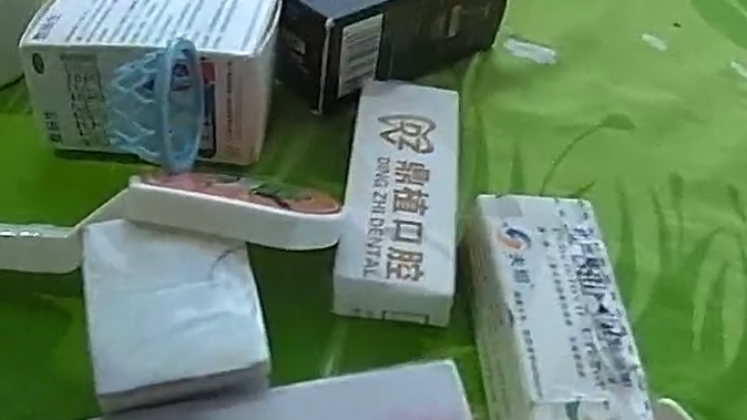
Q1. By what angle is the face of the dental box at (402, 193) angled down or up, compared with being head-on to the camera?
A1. 42 deg up

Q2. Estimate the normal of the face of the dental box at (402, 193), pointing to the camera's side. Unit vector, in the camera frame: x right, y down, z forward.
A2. (0.09, -0.65, -0.76)

